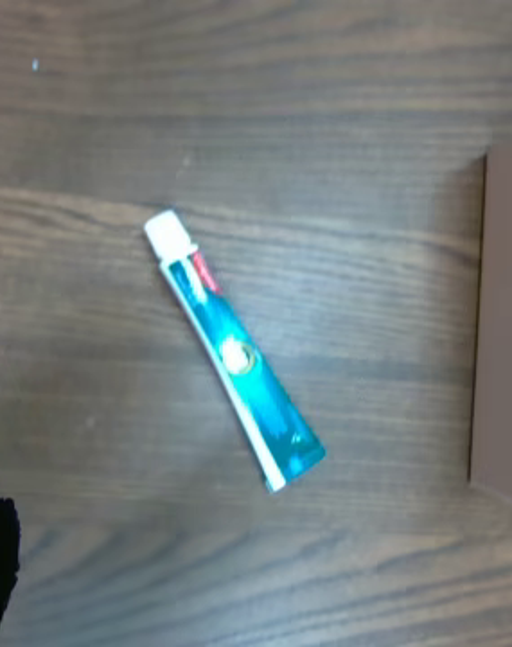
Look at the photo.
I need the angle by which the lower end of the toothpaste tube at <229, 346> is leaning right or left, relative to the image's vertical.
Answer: 29° right
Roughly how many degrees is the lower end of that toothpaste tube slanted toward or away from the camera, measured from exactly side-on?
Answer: 9° away
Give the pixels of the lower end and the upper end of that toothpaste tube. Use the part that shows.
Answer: <301, 476> and <156, 215>
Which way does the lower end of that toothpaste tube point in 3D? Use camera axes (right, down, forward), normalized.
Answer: [0.47, 0.87, 0.13]
